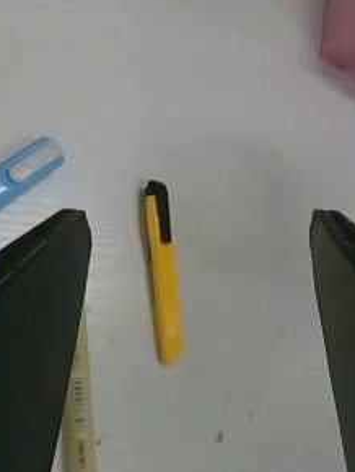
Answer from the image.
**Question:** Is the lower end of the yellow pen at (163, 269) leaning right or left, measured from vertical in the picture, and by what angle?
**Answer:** Right by 6 deg.

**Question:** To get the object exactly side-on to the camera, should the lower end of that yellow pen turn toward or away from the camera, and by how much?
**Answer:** Turn it away from the camera by 11 deg.

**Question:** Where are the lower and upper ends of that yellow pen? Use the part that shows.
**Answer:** (172, 362) and (154, 181)

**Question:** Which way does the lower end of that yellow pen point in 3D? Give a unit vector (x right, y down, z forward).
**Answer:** [0.11, 0.97, -0.24]

